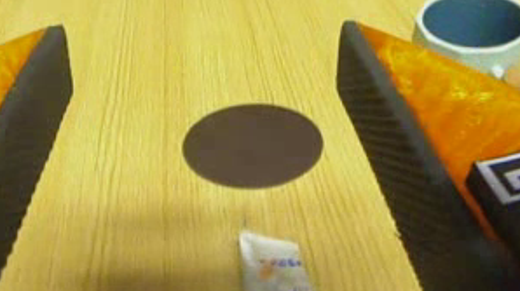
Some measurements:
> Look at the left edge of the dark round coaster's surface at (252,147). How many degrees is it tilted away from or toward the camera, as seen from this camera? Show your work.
Normal (right, down, forward): x=-0.01, y=-0.57, z=-0.82
Result: 1° away from the camera
